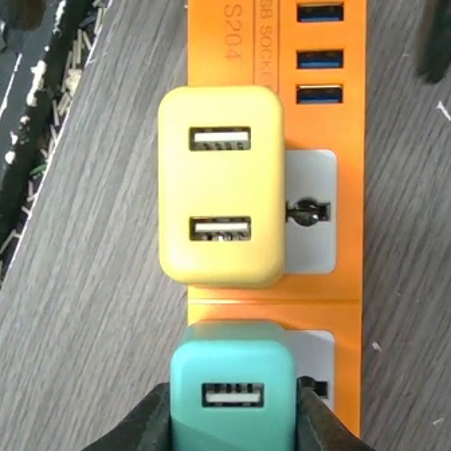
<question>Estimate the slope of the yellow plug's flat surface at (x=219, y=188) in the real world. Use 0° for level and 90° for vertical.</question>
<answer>5°</answer>
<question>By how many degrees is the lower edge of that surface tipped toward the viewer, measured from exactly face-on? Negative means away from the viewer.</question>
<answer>9</answer>
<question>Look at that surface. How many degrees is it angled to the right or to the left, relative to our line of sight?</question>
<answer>left by 4°</answer>
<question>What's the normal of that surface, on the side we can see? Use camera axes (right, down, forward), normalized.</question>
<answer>[-0.06, -0.09, -0.99]</answer>
